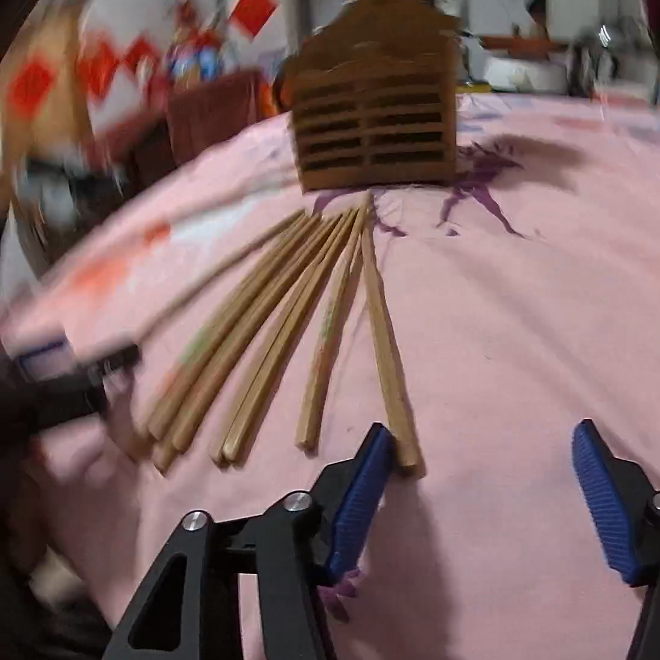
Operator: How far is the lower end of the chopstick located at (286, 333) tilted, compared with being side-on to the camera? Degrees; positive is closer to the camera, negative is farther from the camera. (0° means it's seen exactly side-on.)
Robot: 44
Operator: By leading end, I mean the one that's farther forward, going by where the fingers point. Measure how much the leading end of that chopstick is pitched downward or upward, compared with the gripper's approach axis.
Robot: Upward by 29 deg.
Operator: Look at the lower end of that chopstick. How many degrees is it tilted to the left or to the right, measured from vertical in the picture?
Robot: To the left by 27 deg.
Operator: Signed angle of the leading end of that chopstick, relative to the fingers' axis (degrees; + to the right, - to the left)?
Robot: 1
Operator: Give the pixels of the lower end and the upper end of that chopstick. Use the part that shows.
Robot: (231, 463) and (358, 210)
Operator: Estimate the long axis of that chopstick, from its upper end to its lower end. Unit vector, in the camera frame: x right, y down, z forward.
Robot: [-0.30, 0.69, -0.66]
